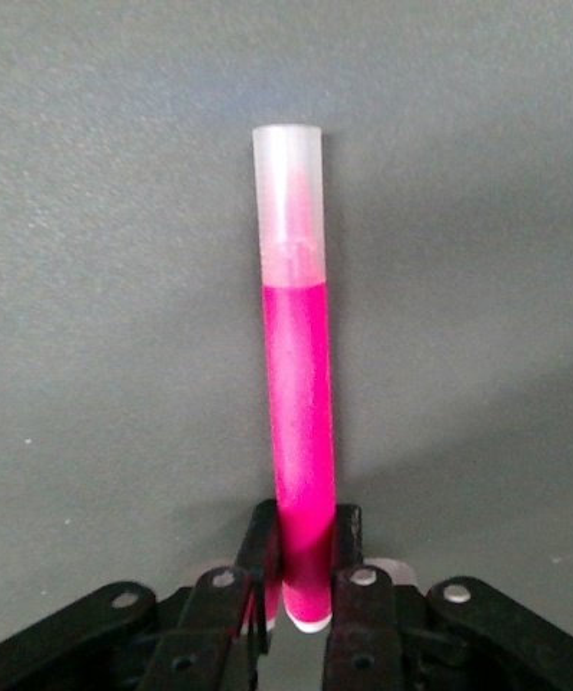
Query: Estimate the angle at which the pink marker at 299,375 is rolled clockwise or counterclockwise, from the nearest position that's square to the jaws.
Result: 1 degree counterclockwise
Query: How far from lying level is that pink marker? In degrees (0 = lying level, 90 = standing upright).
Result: 5 degrees
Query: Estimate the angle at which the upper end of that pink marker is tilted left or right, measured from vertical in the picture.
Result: 3 degrees left
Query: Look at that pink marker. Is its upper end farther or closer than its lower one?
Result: closer
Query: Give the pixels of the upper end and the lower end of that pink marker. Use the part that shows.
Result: 287,125 and 311,632
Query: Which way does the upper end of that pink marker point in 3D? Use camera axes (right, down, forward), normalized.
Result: (-0.05, -0.99, -0.16)
